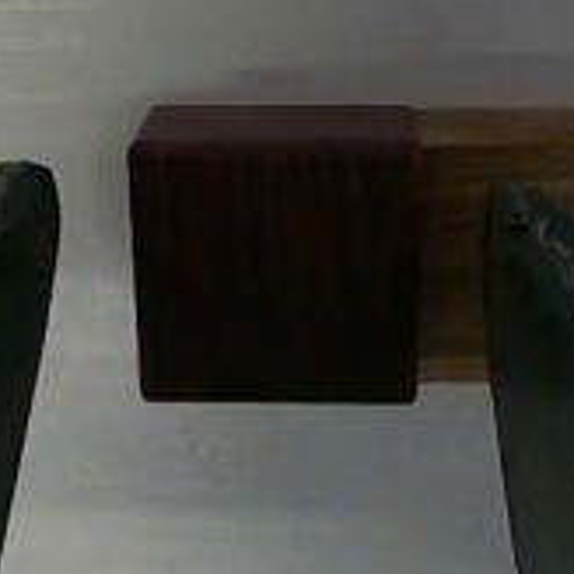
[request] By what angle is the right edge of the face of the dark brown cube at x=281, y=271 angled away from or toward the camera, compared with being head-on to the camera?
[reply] 0°
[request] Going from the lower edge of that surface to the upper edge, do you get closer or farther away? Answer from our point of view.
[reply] closer
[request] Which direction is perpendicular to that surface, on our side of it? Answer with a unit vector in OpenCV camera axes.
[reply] (0.00, 0.39, -0.92)
